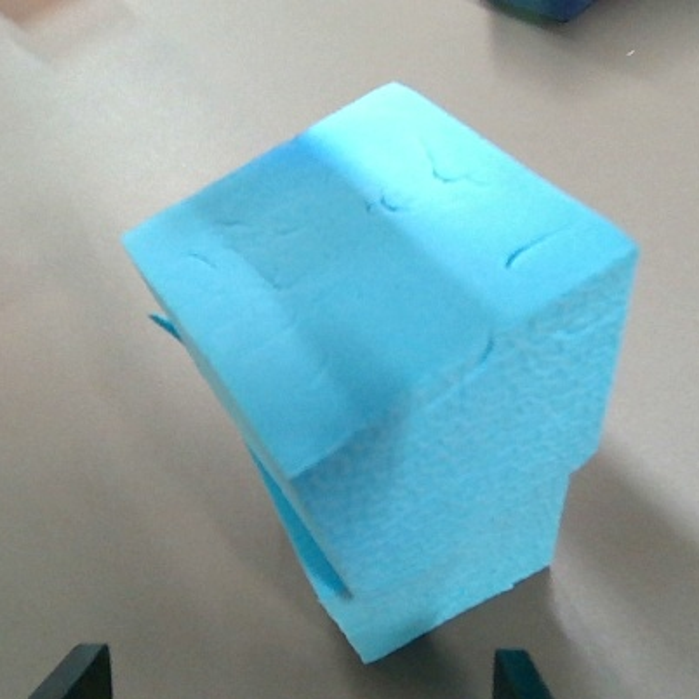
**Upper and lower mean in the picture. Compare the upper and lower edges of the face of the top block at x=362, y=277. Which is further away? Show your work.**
Normal (right, down, forward): (-0.18, -0.58, -0.80)
Result: the upper edge

